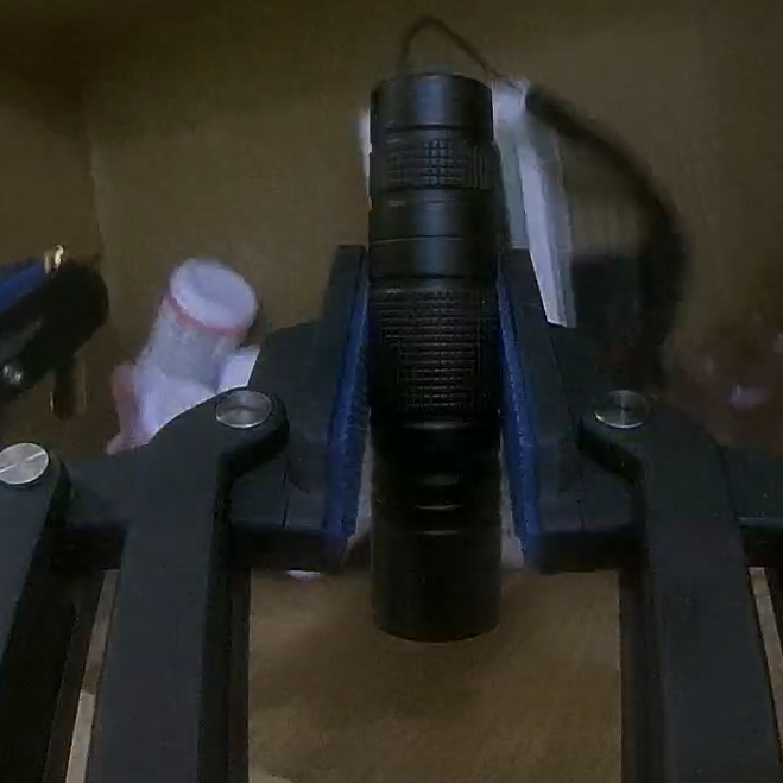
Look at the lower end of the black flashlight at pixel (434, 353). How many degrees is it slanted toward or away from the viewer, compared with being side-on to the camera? Away from the viewer by 5°
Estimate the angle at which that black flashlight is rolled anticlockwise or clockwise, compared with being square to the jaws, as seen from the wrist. Anticlockwise by 2°
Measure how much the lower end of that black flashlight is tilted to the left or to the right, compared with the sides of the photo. To the right by 1°
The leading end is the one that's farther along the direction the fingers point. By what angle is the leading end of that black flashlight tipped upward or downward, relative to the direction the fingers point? Upward by 59°
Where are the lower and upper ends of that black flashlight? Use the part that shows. (443, 642) and (427, 59)
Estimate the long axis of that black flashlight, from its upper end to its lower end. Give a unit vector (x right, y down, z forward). x=0.02, y=0.99, z=0.13
